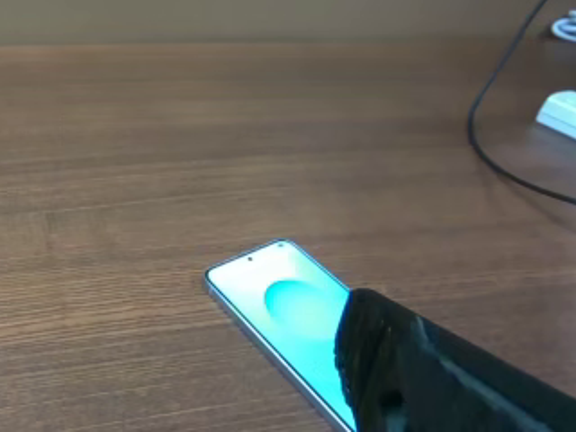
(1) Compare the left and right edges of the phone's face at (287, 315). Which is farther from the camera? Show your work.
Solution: Normal (right, down, forward): x=0.25, y=-0.75, z=-0.61
Result: right
